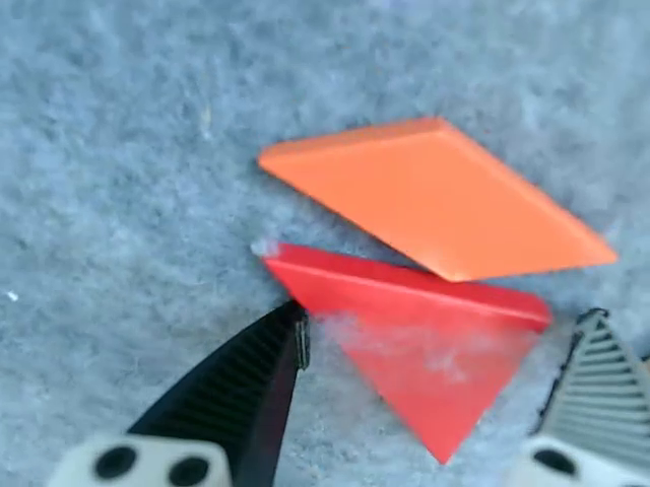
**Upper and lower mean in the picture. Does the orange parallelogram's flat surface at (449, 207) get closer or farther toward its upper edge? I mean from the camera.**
closer

